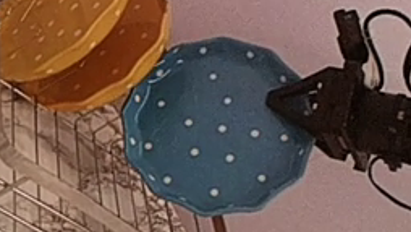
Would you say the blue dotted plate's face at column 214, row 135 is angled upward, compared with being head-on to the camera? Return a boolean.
True
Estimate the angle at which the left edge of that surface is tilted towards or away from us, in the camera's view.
Away from us by 10°.
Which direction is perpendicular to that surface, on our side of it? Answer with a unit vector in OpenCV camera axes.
x=-0.17, y=-0.52, z=-0.84
